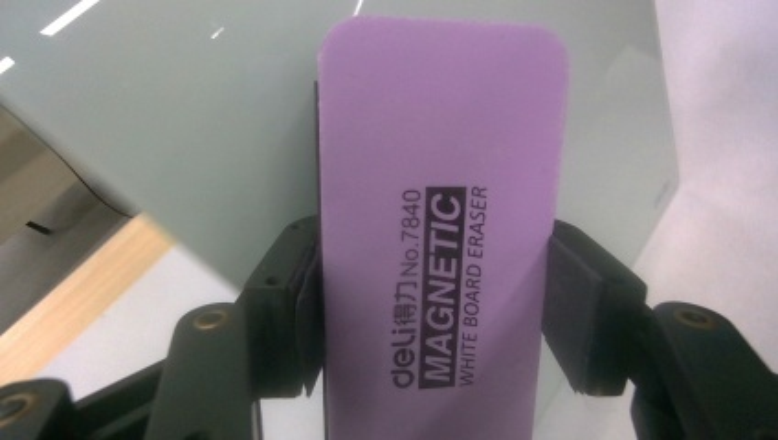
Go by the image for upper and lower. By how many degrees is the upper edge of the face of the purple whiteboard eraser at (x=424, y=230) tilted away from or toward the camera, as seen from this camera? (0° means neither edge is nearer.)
Toward by 6°.

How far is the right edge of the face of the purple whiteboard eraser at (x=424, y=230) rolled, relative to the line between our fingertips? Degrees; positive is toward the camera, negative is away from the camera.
-5

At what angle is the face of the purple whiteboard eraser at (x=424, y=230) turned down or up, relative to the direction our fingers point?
Up by 13°.

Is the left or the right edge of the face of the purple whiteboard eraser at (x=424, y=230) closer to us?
Left.

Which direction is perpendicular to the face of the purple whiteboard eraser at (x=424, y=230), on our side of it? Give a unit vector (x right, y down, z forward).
(0.09, 0.08, -0.99)

